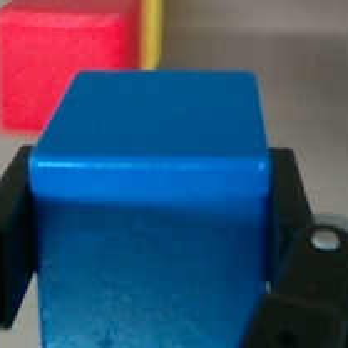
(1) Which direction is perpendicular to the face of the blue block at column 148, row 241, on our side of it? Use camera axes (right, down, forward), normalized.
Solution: x=-0.05, y=0.43, z=-0.90
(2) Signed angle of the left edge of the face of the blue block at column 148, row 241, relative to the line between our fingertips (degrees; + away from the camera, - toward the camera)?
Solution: 1
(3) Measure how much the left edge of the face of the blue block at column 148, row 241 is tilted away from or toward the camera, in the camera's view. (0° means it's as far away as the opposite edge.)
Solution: Away from the camera by 5 degrees.
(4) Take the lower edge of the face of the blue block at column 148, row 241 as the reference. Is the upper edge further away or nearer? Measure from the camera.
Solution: Nearer.
